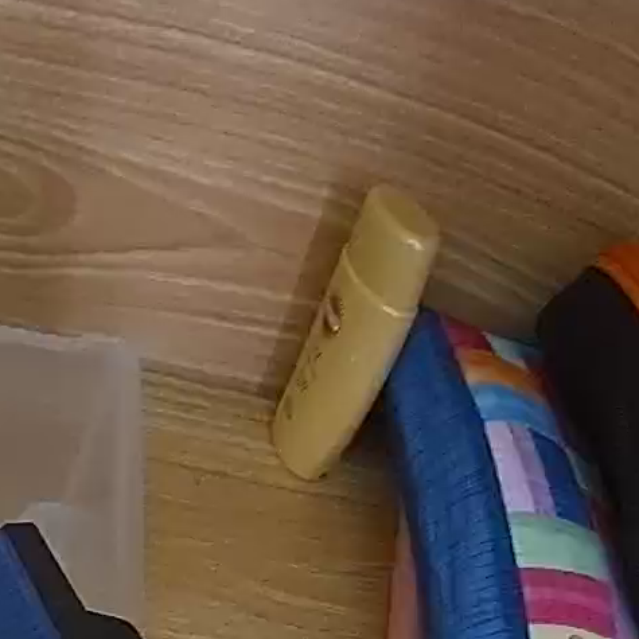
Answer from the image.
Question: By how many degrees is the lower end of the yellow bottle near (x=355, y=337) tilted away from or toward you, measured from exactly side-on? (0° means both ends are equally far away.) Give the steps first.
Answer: Ends: lower (x=288, y=472); upper (x=412, y=197)
Axis, upper to lower (right, down, forward): [-0.37, 0.81, 0.45]
Result: 28 degrees away from me.

